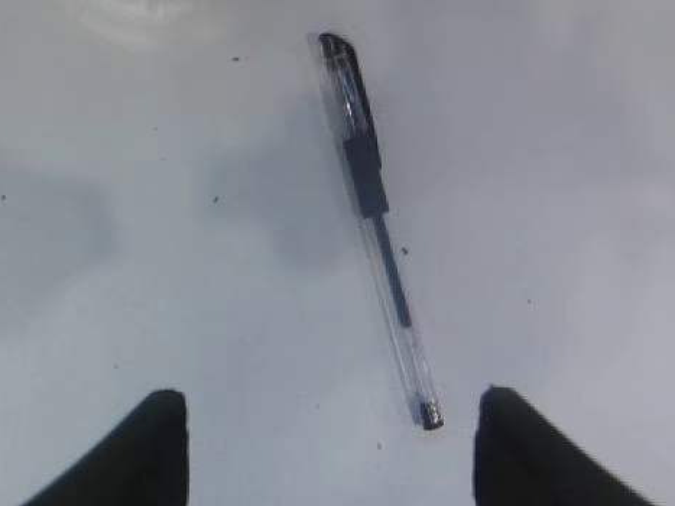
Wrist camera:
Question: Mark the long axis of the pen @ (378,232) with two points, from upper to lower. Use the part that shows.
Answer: (331,32) and (426,431)

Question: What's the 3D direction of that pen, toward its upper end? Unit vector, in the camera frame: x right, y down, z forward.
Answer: x=-0.23, y=-0.97, z=-0.09

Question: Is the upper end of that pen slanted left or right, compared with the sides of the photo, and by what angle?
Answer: 13° left

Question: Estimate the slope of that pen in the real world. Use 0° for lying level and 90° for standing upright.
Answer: 3°

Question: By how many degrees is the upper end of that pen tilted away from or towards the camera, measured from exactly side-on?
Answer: 5° towards

